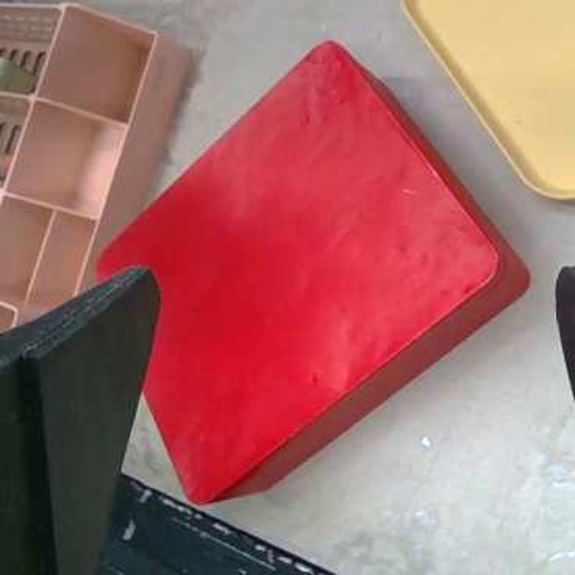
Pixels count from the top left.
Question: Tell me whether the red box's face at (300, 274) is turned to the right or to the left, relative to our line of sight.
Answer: To the left.

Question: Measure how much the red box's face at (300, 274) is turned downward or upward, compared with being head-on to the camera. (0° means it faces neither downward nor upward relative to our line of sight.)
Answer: 10° upward.

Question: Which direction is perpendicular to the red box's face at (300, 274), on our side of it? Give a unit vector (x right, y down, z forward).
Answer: [-0.56, -0.13, -0.82]

